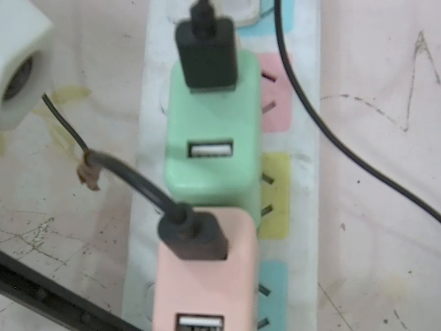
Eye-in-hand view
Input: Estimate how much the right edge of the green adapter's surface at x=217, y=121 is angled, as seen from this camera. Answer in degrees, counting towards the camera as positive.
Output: 7
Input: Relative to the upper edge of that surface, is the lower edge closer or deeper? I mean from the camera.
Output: closer
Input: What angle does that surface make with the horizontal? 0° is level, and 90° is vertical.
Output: 1 degree
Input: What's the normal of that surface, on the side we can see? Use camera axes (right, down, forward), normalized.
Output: (-0.09, -0.46, -0.89)
